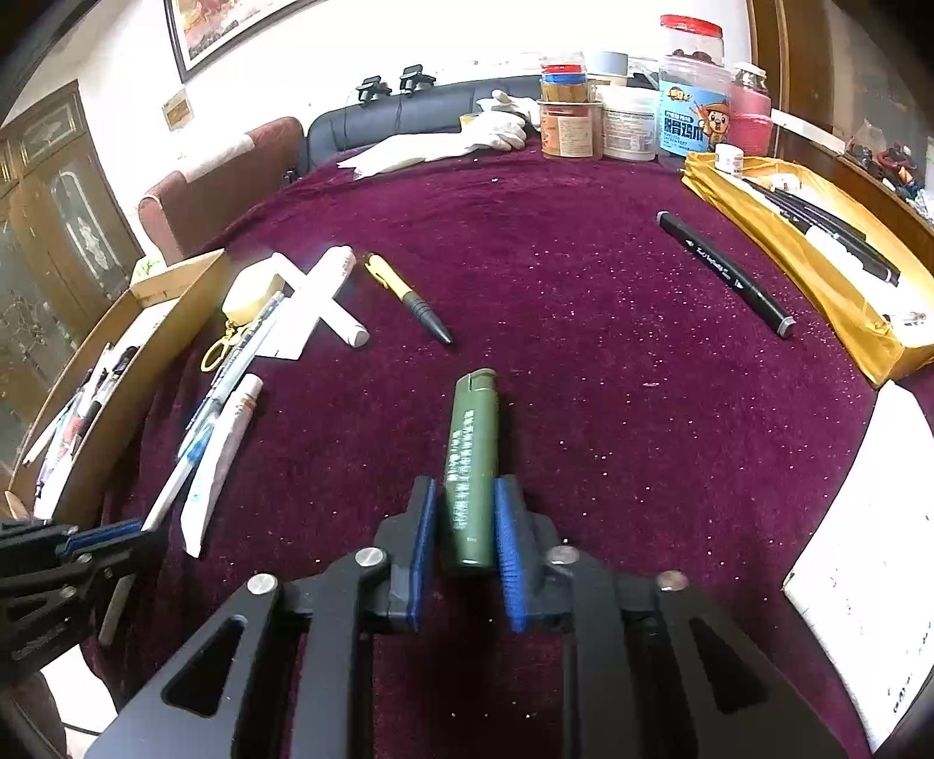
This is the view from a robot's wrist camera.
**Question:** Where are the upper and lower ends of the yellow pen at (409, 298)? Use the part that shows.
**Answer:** (365, 254) and (452, 343)

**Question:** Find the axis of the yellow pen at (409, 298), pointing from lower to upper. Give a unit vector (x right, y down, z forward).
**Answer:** x=-0.53, y=-0.60, z=0.60

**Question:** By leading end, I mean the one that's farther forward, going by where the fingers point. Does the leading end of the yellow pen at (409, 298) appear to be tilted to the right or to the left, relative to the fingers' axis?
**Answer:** To the left.

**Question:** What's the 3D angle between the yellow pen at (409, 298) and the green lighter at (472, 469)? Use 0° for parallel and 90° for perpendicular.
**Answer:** 35°.

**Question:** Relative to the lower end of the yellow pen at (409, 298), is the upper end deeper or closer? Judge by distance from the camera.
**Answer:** Deeper.

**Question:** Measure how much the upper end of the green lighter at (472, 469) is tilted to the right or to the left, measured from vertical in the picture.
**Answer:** To the right by 3°.

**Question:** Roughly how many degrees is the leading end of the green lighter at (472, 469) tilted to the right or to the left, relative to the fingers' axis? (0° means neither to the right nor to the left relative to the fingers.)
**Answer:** To the right by 4°.

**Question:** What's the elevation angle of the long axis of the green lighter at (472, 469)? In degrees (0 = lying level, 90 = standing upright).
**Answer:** 3°.

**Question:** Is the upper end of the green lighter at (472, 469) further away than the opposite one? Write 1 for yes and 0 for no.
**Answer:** 1

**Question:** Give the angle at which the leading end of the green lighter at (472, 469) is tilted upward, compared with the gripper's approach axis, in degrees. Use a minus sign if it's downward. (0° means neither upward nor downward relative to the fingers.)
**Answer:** 34

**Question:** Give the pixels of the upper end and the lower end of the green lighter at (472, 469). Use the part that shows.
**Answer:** (476, 368) and (466, 570)

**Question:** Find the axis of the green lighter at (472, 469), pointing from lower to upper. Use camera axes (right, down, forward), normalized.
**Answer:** x=0.05, y=-0.73, z=0.69

